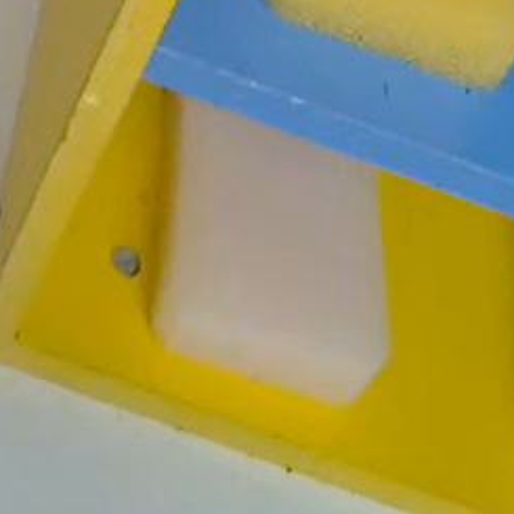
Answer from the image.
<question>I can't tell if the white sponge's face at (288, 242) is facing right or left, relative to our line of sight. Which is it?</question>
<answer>right</answer>
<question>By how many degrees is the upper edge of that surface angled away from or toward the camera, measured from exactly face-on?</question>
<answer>away from the camera by 33°</answer>
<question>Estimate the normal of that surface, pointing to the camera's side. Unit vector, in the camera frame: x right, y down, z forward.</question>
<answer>x=0.36, y=-0.50, z=-0.79</answer>
